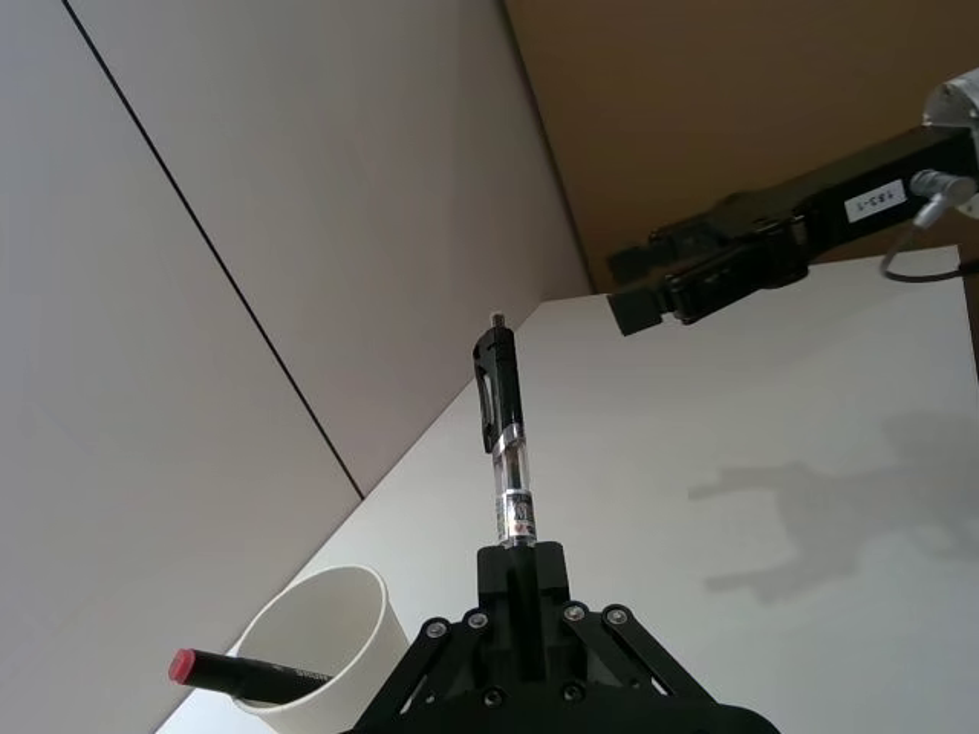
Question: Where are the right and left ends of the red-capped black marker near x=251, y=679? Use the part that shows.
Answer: x=327, y=692 and x=170, y=666

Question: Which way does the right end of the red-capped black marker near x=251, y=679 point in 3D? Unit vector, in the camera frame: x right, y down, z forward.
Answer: [0.74, 0.42, 0.52]

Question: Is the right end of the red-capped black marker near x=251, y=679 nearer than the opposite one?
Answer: No.

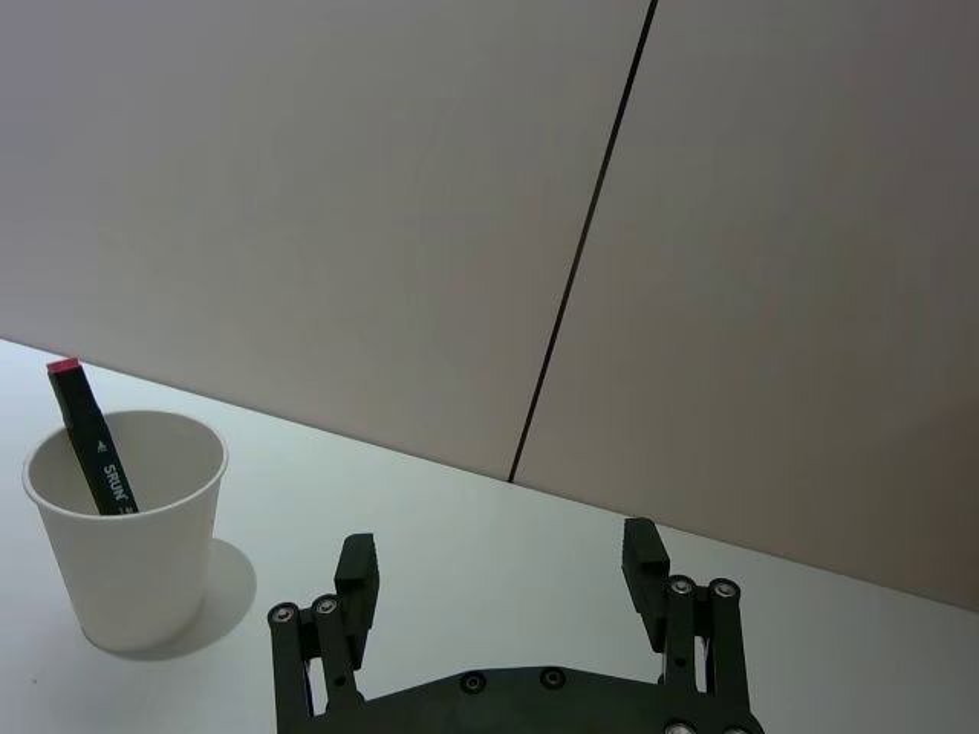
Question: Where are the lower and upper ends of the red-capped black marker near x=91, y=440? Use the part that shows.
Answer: x=120, y=518 and x=62, y=360

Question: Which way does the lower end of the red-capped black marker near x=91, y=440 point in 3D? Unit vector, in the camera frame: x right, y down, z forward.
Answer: [0.23, 0.96, 0.18]

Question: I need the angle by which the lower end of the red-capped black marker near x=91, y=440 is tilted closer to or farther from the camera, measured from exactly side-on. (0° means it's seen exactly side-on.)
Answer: Farther from the camera by 7 deg.

